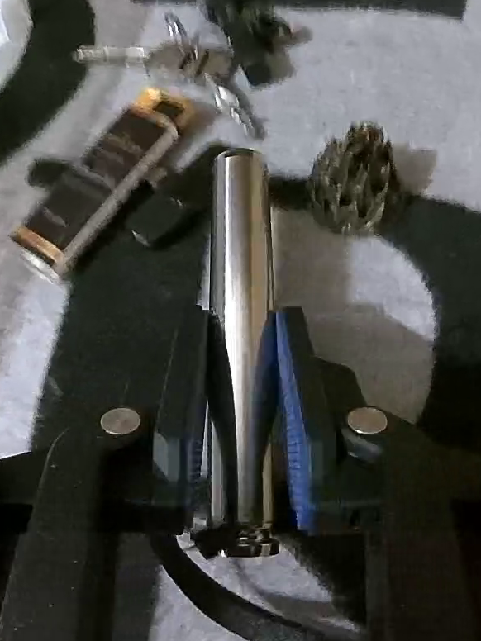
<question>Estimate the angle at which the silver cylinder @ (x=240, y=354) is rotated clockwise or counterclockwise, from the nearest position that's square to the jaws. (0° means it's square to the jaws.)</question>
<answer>0°</answer>
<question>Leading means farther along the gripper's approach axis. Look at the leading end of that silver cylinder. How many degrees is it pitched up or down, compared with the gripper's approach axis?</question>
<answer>46° up</answer>
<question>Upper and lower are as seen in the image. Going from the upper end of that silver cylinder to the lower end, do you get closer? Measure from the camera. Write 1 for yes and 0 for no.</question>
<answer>1</answer>
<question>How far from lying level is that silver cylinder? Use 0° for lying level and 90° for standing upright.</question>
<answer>7°</answer>
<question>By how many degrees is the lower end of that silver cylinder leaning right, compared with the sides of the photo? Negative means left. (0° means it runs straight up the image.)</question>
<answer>0</answer>
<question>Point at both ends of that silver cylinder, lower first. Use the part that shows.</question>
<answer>(x=240, y=556) and (x=239, y=149)</answer>
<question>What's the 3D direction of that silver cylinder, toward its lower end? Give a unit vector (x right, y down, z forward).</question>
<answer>x=0.00, y=0.96, z=-0.26</answer>
